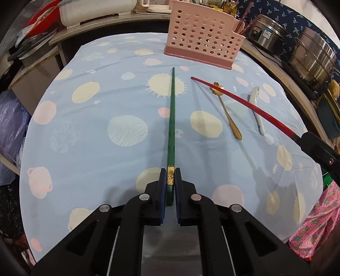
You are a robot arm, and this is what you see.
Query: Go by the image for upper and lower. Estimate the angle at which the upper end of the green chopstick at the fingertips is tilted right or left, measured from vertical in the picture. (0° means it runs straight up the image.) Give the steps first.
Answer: Ends: upper (173, 67); lower (169, 206)
Result: 1 degree right
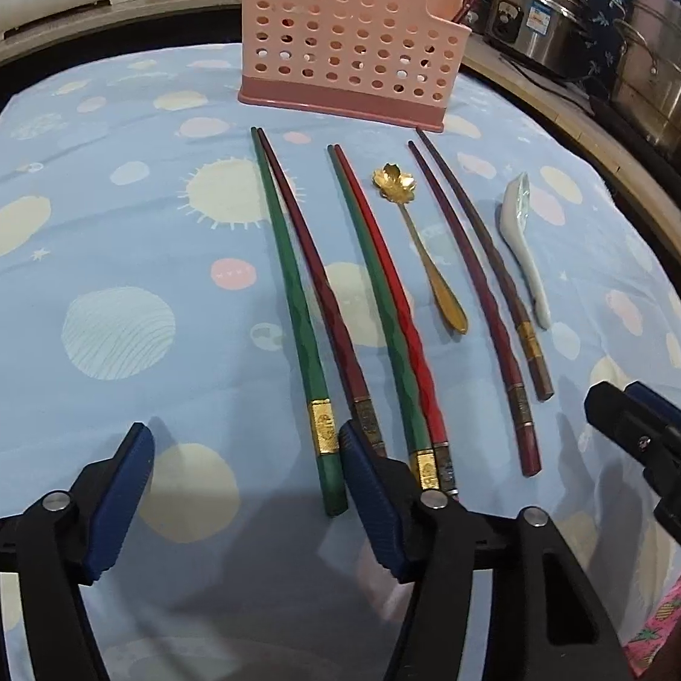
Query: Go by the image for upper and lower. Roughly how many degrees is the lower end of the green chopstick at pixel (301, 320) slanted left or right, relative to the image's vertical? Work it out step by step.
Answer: Ends: lower (337, 515); upper (253, 127)
Result: 12 degrees right
